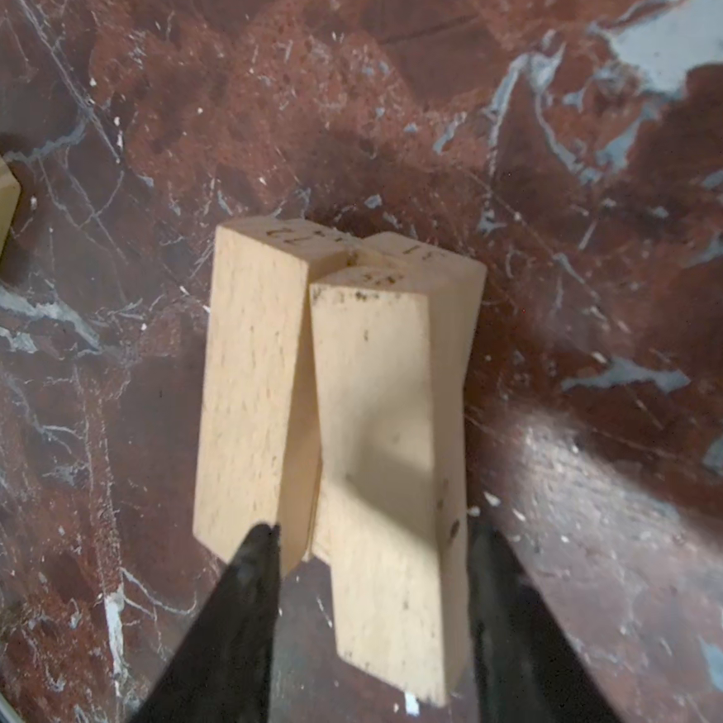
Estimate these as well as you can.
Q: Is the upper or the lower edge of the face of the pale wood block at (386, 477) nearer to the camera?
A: Upper.
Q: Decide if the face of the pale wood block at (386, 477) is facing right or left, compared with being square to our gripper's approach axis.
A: Left.
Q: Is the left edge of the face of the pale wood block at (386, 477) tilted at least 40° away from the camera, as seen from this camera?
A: No.
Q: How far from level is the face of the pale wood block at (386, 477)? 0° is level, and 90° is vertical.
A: 5°.
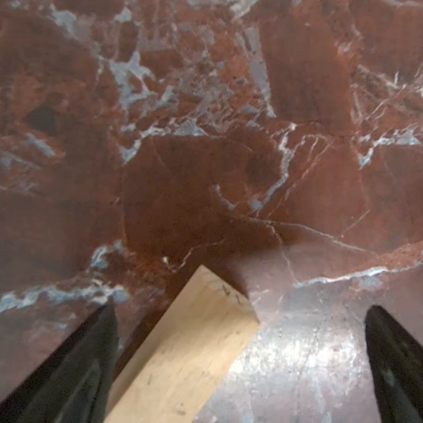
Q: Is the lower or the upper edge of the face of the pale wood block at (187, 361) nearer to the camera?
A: Upper.
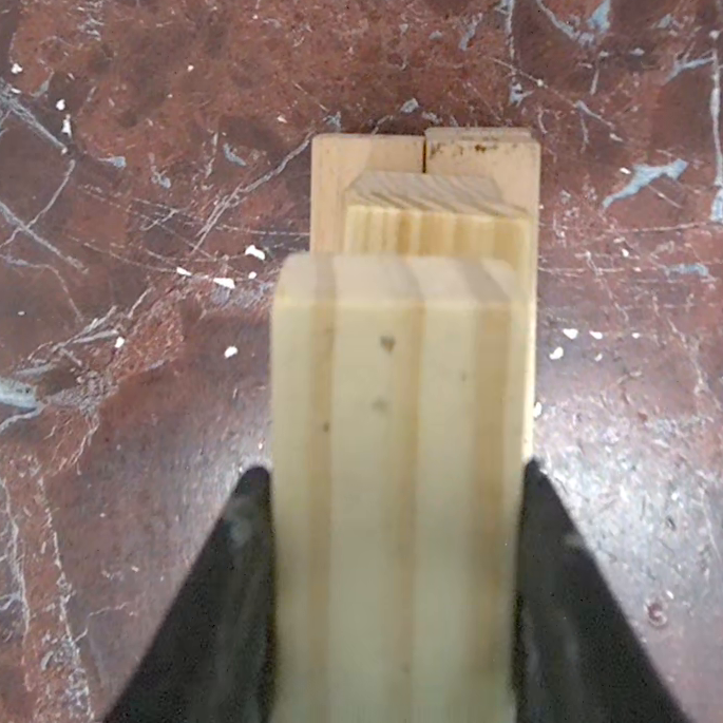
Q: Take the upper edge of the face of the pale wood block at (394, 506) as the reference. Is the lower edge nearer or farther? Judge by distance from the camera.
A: Farther.
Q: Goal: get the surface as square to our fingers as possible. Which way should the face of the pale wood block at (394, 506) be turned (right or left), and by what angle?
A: Turn it right by 2°.
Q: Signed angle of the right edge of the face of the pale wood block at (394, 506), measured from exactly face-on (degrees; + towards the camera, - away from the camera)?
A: 1
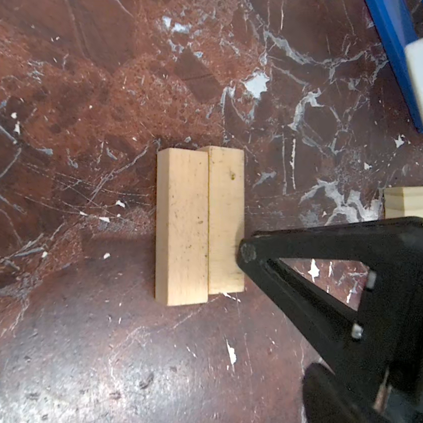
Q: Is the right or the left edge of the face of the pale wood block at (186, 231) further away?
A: Right.
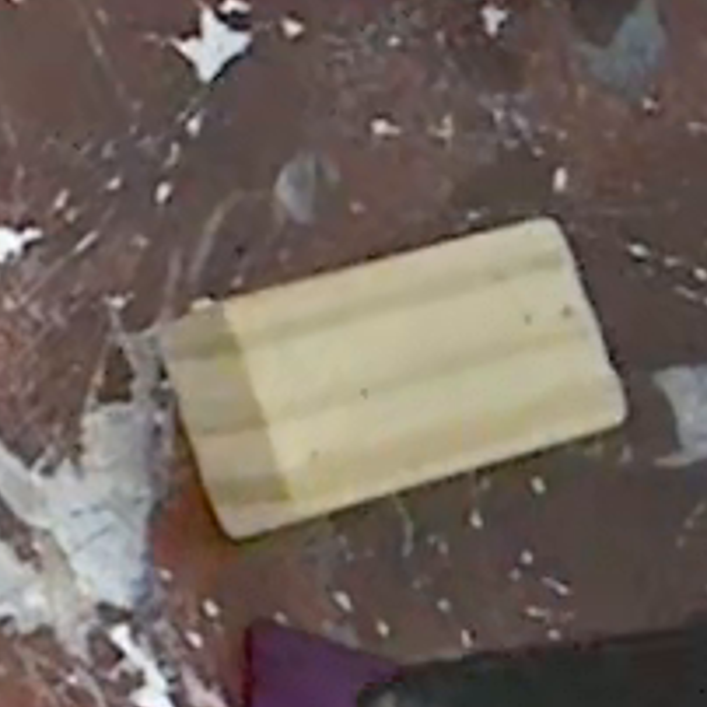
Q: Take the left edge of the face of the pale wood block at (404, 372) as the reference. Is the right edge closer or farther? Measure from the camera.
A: Farther.
